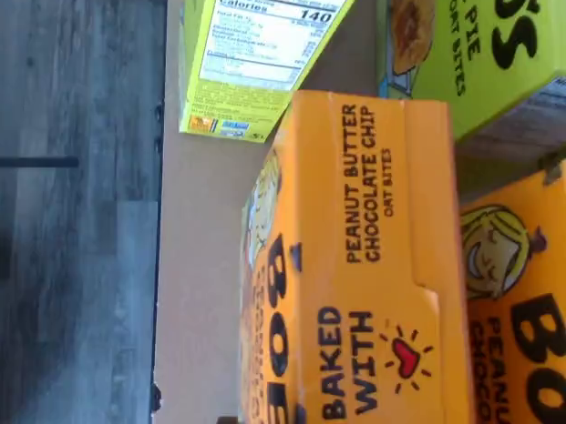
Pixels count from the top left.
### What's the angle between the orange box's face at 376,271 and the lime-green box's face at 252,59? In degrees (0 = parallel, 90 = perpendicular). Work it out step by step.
Normal (right, down, forward): x=0.16, y=-0.22, z=-0.96
Other normal: x=-0.05, y=0.97, z=-0.24
Result: 89 degrees.

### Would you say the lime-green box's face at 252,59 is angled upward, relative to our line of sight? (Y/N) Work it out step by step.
Normal (right, down, forward): x=-0.05, y=0.97, z=-0.24
Result: N

